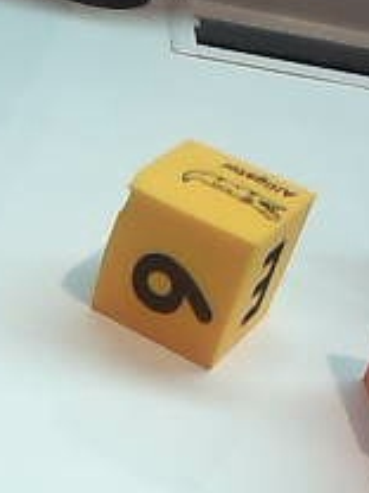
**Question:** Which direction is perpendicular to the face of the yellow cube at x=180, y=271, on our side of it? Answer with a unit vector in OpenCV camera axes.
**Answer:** [-0.44, 0.34, -0.83]

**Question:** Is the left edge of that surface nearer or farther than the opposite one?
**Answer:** farther

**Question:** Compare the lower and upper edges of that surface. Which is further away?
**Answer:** the lower edge

